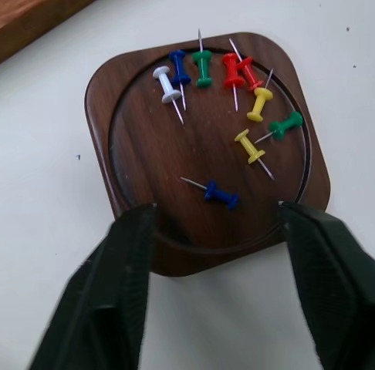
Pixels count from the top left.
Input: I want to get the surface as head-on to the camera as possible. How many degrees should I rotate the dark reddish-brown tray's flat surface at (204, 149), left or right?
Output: turn it left by 14 deg
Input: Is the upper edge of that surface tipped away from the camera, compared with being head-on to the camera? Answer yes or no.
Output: yes
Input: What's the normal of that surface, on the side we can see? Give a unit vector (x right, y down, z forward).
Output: (0.18, -0.14, -0.97)
